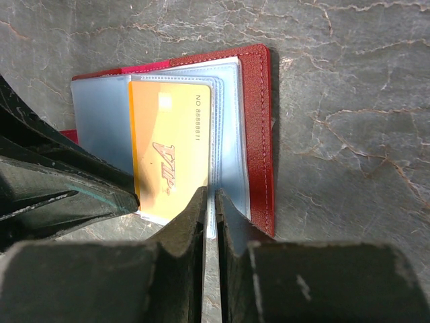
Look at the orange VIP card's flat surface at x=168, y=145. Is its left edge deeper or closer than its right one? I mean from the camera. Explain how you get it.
Normal (right, down, forward): x=-0.44, y=0.26, z=-0.86
Result: Deeper

